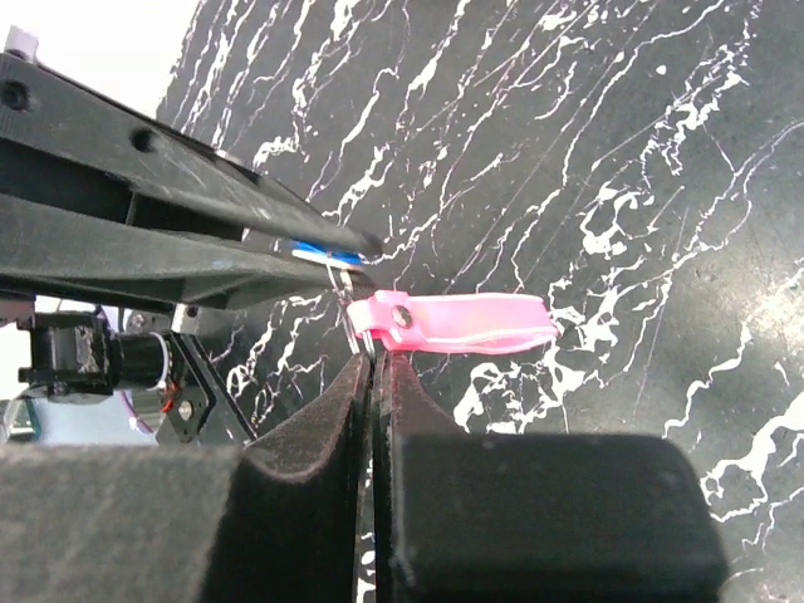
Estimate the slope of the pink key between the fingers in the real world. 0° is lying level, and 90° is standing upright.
72 degrees
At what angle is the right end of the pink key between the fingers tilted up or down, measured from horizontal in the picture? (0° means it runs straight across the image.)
Down by 2 degrees
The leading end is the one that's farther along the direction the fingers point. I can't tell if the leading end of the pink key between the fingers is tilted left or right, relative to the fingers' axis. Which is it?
Right
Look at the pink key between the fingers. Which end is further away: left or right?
Right
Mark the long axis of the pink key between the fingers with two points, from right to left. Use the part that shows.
(557, 327) and (346, 320)
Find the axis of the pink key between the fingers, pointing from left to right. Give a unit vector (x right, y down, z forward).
[0.81, 0.05, 0.58]
